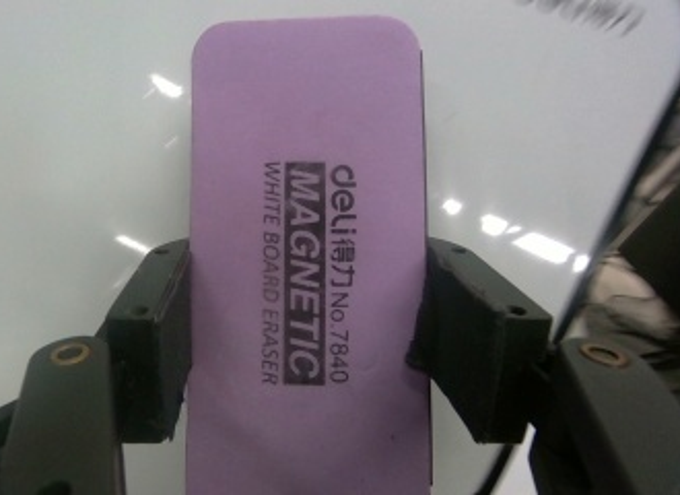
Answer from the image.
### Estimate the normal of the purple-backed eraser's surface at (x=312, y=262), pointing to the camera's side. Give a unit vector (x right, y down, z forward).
x=0.03, y=0.02, z=-1.00

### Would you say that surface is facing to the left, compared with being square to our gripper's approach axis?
Yes.

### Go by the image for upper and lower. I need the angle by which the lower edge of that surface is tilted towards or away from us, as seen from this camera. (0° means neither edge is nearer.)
Away by 3 degrees.

